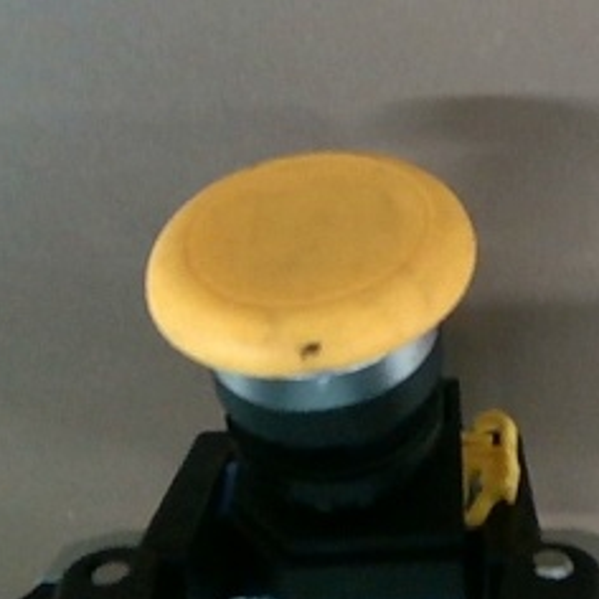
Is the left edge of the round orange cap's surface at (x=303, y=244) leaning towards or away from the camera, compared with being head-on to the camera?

away

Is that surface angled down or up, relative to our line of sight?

up

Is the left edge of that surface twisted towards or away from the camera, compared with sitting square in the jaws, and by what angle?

away by 6°

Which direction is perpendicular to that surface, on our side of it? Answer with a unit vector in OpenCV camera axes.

x=-0.19, y=-0.69, z=-0.69

